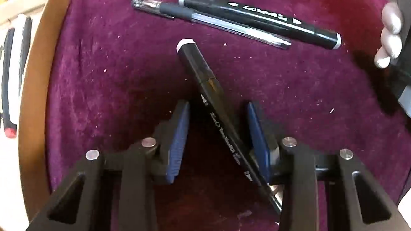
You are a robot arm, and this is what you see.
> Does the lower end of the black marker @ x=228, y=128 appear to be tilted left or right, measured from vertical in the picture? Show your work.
Ends: lower x=277, y=214; upper x=183, y=39
Result: right
